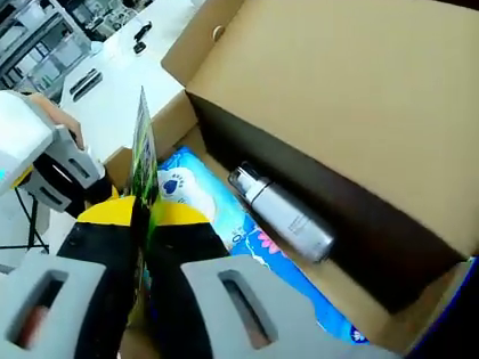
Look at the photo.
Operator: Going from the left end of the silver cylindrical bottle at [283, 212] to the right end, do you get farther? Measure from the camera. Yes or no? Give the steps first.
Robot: Ends: right [327, 254]; left [236, 168]
Axis, left to right (right, down, forward): x=0.57, y=0.55, z=-0.61
Result: No
